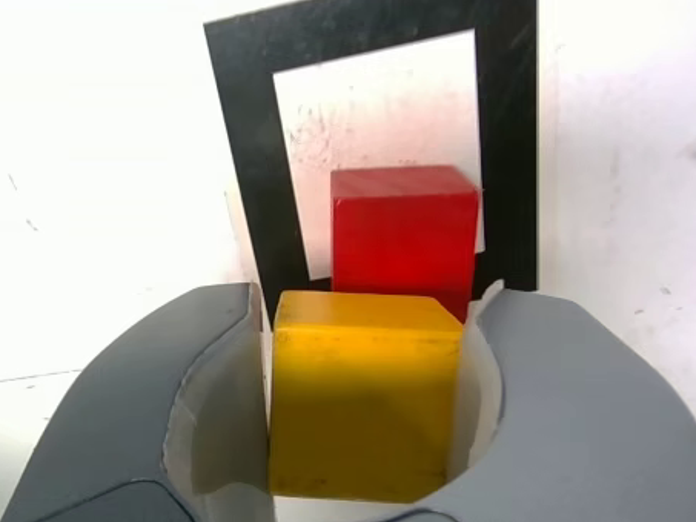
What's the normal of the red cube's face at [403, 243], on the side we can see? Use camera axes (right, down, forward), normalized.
(0.06, 0.27, -0.96)
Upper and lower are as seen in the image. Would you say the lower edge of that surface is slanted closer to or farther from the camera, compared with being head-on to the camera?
farther
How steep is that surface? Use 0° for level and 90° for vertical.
4 deg
